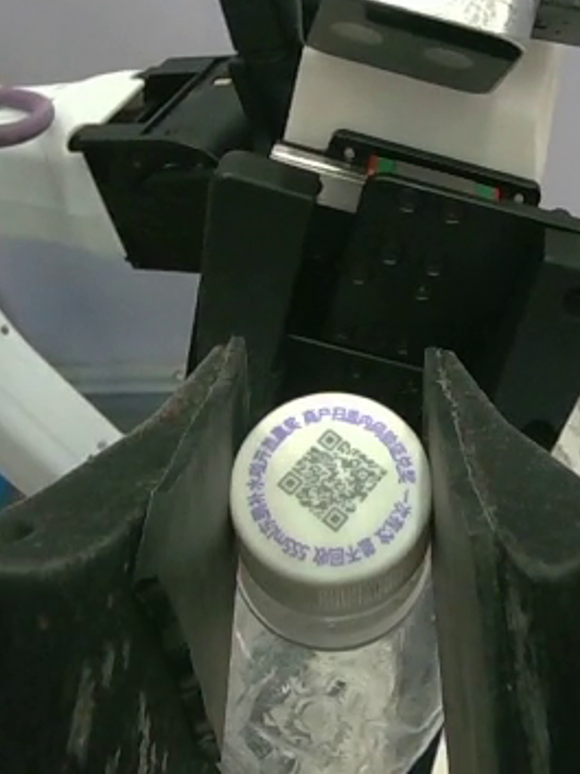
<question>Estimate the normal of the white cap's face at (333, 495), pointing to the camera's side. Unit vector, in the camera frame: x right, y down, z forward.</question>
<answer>(-0.05, -0.47, -0.88)</answer>
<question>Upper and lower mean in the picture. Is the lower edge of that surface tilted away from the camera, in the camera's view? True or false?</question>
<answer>false</answer>
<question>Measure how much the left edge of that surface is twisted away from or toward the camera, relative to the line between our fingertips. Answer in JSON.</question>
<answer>{"direction": "toward", "degrees": 3}</answer>
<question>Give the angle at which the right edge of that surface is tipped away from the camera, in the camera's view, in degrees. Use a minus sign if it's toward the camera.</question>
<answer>0</answer>
